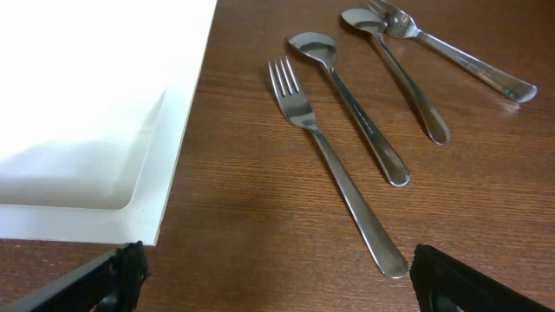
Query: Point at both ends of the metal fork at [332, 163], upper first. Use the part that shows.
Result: [269, 61] and [402, 276]
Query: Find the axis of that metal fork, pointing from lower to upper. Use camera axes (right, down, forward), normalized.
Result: x=-0.41, y=-0.80, z=0.44
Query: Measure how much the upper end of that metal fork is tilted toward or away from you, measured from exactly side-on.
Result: Away from me by 23 degrees.
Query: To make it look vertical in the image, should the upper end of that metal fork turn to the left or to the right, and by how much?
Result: Turn it to the right by 32 degrees.
